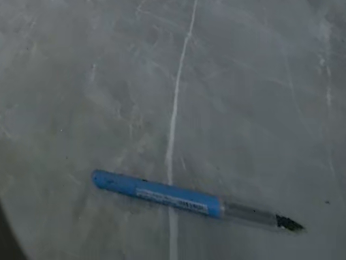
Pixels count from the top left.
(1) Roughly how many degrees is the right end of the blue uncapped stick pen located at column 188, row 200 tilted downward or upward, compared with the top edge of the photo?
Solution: Down by 13°.
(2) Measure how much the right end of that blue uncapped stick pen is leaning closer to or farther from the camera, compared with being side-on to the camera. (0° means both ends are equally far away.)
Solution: Closer by 1°.
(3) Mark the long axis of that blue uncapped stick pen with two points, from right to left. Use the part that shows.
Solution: column 304, row 228 and column 92, row 177
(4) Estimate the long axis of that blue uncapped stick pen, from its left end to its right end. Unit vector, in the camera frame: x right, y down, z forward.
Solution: x=1.00, y=0.03, z=-0.02
